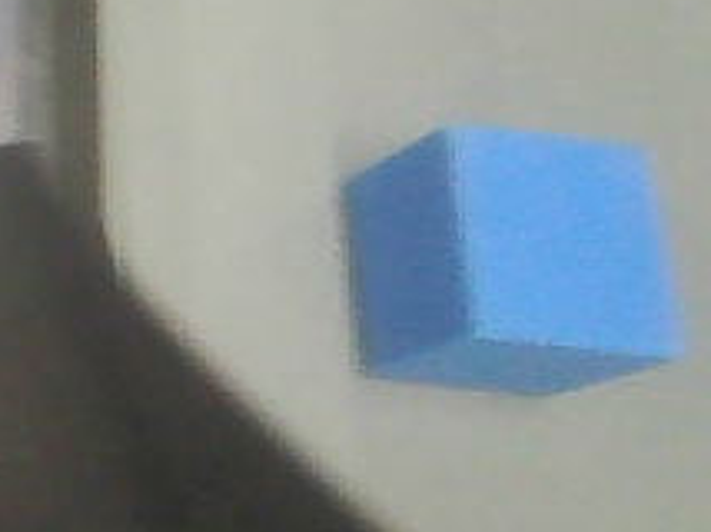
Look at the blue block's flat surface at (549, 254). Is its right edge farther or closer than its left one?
farther
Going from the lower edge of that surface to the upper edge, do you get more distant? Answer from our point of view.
yep
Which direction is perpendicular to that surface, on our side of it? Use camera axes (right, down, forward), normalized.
(0.46, -0.22, -0.86)
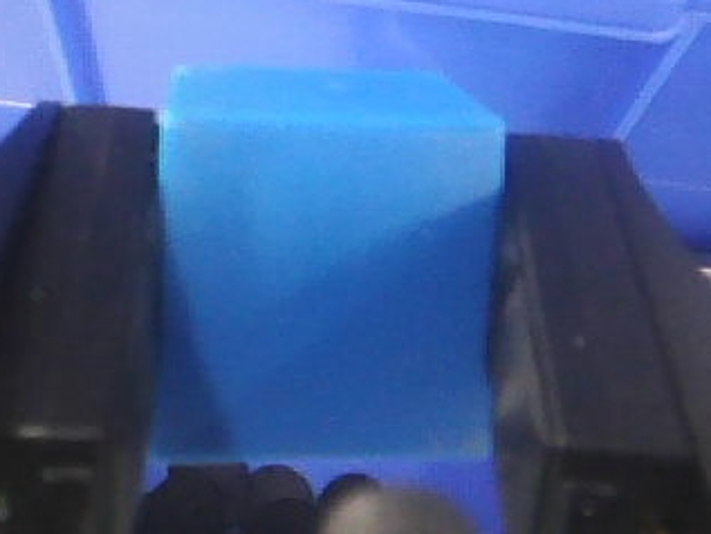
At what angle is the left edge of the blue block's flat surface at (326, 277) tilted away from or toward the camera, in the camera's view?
toward by 4°
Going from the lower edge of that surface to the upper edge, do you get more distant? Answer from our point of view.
nope
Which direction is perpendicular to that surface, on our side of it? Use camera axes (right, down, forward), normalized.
(0.09, 0.45, -0.89)
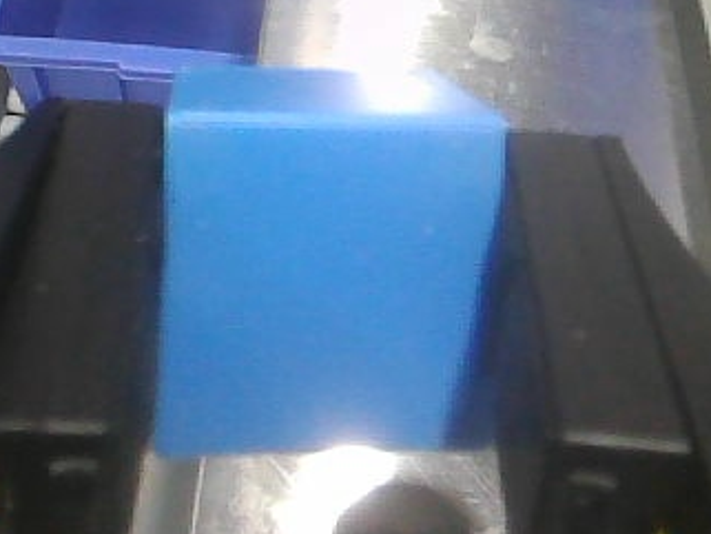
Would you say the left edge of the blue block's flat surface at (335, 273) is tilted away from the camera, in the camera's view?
nope
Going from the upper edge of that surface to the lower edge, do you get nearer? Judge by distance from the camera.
nope
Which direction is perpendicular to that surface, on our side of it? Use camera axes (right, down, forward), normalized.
(0.15, 0.55, -0.82)
